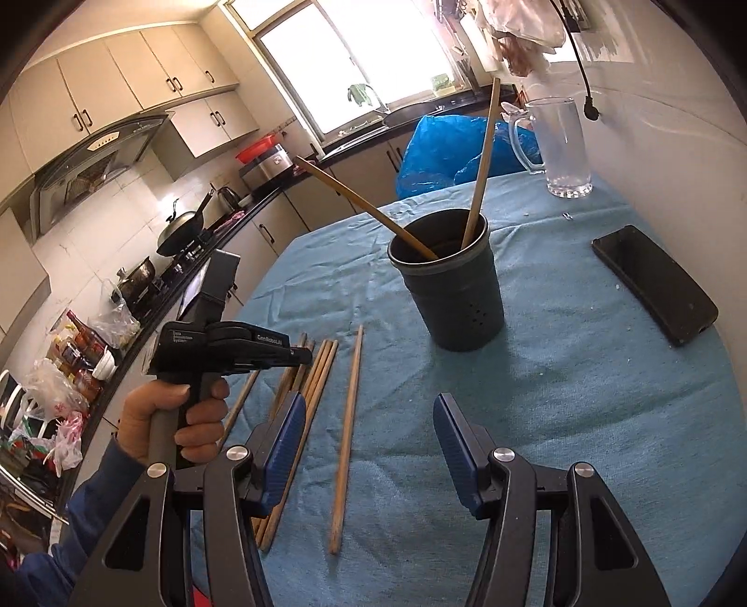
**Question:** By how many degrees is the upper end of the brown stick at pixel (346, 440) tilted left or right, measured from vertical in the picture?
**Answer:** Right by 7°.

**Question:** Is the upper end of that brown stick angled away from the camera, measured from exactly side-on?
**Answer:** Yes.

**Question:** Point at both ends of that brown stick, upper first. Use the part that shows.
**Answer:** (360, 325) and (333, 554)

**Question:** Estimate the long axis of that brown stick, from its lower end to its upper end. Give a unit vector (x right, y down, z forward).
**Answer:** x=0.05, y=-0.63, z=0.78

